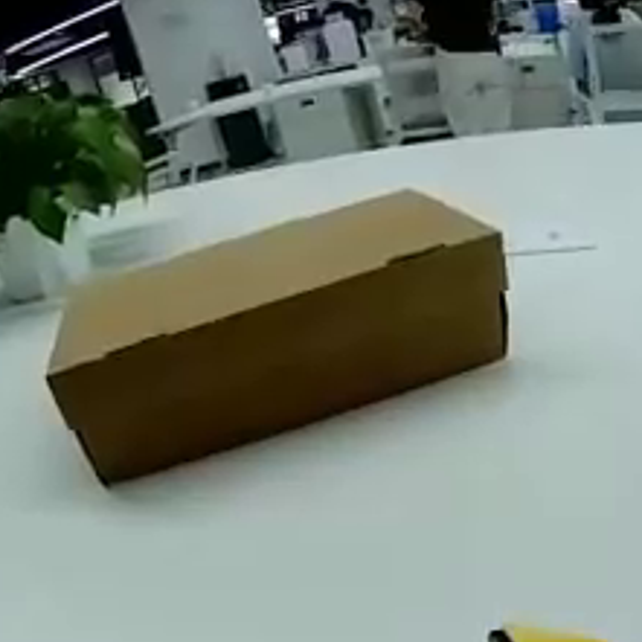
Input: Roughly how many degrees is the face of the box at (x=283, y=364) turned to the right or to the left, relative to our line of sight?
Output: 13 degrees right
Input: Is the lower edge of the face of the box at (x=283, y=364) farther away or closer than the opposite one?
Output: farther away
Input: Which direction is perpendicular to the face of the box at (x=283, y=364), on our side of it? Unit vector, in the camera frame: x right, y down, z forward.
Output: (0.26, 0.39, -0.88)
